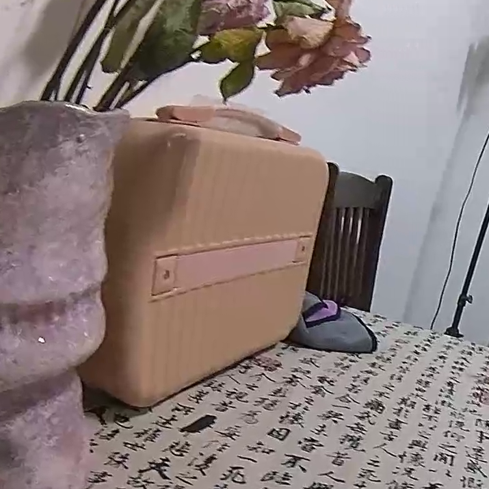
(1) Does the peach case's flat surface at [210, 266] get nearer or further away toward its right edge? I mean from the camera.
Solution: further away
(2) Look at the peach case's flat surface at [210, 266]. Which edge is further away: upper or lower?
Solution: the lower edge
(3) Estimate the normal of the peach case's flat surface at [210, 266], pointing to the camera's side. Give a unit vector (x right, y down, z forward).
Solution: (0.80, 0.23, -0.56)
